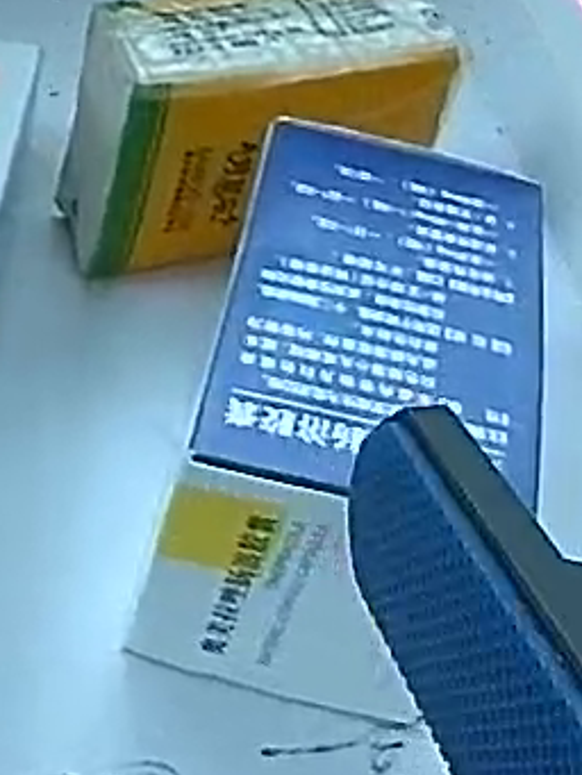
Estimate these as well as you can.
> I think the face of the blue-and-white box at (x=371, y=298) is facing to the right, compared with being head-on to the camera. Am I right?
Yep.
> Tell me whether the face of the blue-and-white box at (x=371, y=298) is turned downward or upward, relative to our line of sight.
Up.
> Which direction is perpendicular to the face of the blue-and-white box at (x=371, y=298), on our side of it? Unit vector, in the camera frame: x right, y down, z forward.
(0.22, -0.66, -0.72)
